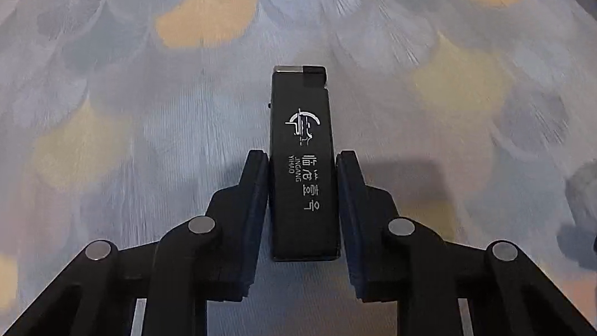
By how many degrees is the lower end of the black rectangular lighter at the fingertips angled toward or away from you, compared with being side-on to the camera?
32° toward
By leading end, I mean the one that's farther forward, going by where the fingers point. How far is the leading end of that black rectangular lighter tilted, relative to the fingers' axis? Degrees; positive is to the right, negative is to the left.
-1
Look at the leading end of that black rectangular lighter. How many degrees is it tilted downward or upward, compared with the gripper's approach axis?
30° up
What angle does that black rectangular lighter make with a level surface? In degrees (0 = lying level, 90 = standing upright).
8°
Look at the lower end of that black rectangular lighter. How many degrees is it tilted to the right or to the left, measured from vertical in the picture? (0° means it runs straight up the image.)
2° right
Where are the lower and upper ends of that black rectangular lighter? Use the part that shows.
(308, 262) and (300, 64)
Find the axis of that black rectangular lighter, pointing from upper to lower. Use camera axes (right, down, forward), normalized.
(0.02, 0.88, -0.47)
